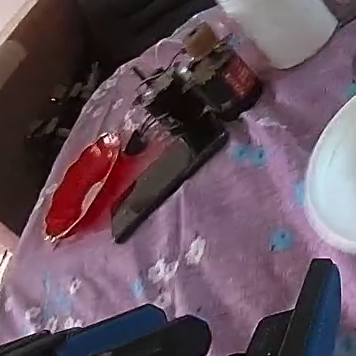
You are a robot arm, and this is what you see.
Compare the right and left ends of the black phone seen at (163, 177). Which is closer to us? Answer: right
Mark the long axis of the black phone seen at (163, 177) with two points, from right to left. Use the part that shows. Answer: (220, 122) and (107, 233)
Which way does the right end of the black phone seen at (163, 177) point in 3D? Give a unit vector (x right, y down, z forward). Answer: [0.72, -0.67, -0.21]
